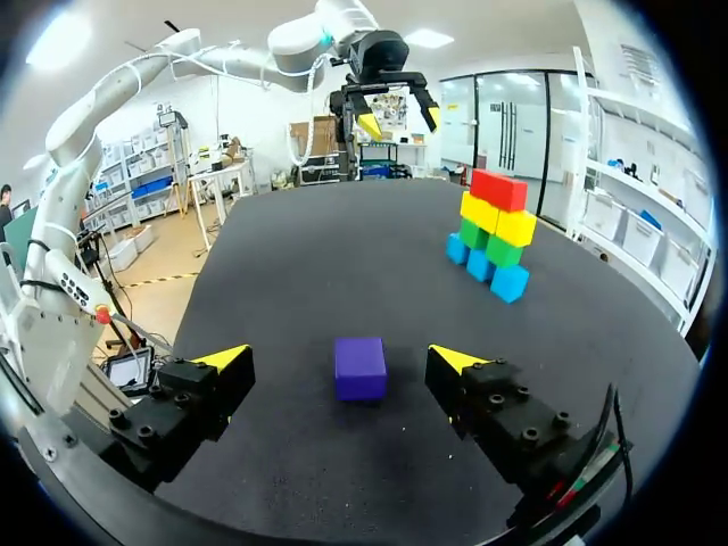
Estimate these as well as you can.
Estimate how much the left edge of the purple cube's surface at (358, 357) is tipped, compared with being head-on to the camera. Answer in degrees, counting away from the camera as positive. 0
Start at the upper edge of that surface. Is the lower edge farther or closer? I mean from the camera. closer
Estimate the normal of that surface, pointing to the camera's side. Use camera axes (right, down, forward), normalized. (0.01, -0.83, -0.55)
